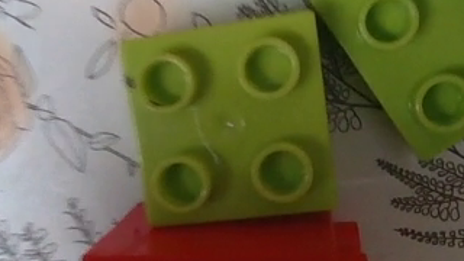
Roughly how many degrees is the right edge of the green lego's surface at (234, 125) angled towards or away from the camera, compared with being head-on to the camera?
towards by 8 deg
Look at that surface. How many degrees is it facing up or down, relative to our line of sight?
down by 7 deg
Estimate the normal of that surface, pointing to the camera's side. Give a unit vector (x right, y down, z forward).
x=-0.14, y=0.13, z=-0.98
